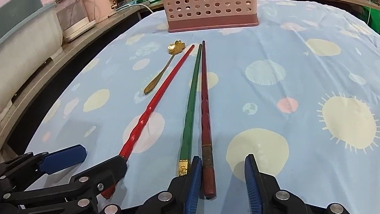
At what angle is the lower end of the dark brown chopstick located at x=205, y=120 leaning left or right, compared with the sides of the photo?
2° right
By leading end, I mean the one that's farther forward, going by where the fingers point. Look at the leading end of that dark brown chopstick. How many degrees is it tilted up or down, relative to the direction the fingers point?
31° up
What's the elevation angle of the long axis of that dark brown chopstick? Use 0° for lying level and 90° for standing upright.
1°
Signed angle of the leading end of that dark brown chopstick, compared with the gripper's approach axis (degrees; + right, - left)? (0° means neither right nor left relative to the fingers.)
-7
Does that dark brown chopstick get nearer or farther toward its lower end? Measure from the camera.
Nearer
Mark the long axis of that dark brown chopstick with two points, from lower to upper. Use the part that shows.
x=210, y=199 and x=203, y=40
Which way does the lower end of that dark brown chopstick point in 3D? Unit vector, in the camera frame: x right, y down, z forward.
[-0.03, 0.68, -0.73]
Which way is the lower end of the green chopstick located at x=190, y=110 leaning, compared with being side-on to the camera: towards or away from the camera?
Towards
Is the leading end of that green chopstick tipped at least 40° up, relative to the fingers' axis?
No
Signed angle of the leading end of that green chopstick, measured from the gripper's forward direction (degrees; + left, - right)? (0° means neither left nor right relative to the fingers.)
3
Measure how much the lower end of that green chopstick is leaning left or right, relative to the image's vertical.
7° left
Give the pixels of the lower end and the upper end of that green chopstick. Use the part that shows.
x=183, y=175 and x=200, y=44
